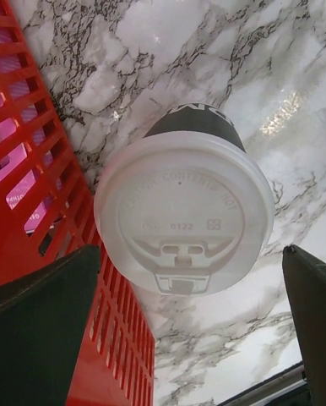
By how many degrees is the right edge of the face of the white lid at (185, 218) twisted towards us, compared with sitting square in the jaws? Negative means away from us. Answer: 2
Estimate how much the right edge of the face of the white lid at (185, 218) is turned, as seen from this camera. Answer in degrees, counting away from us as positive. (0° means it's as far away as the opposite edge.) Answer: -5
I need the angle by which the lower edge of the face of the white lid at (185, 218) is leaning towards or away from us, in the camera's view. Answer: 32° away
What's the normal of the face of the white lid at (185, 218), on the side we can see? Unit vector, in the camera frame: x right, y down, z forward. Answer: [-0.14, 0.48, -0.87]
